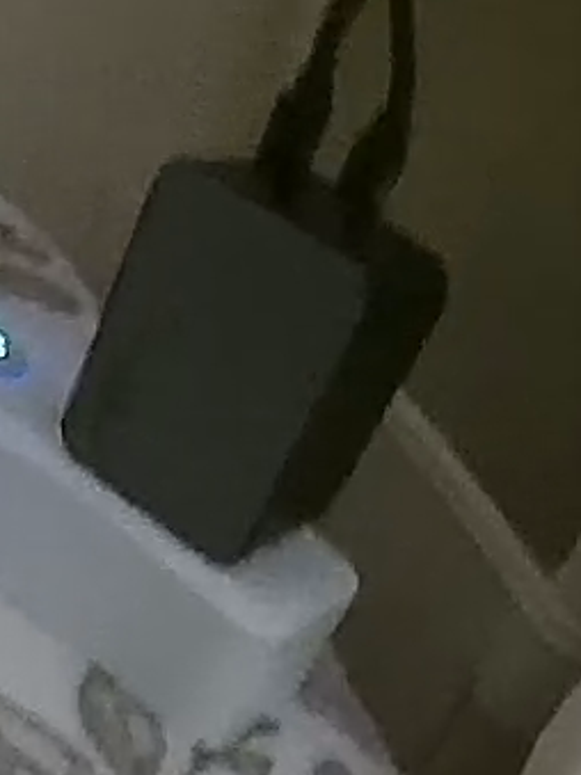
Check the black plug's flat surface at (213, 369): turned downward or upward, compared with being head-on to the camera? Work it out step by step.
Normal (right, down, forward): [-0.40, 0.18, -0.90]
Result: down
